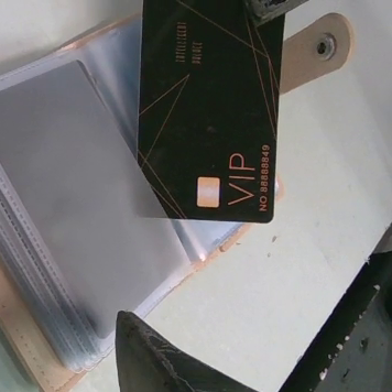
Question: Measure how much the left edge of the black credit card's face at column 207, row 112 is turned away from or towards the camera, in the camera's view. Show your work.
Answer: Normal (right, down, forward): (0.30, -0.07, -0.95)
Result: 19 degrees towards

